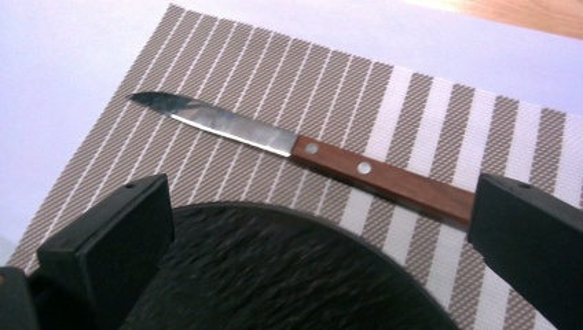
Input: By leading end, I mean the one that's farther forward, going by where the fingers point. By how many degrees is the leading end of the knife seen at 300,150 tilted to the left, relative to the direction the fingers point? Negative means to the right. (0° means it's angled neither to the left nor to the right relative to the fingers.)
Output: 67
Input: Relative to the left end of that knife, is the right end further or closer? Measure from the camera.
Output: Closer
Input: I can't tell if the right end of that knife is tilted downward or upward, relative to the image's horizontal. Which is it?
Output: Down
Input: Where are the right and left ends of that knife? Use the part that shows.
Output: 473,212 and 131,89
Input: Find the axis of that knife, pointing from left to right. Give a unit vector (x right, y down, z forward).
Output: (0.90, 0.34, -0.28)
